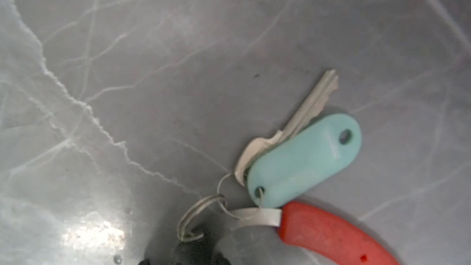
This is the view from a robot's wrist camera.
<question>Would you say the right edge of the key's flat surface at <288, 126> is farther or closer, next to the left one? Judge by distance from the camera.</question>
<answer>Farther.</answer>
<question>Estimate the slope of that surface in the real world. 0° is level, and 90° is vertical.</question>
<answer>1°.</answer>
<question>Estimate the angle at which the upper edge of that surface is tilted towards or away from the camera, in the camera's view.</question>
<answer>Towards the camera by 8°.</answer>
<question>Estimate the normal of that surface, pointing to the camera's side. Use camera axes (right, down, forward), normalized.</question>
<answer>[0.25, 0.14, -0.96]</answer>
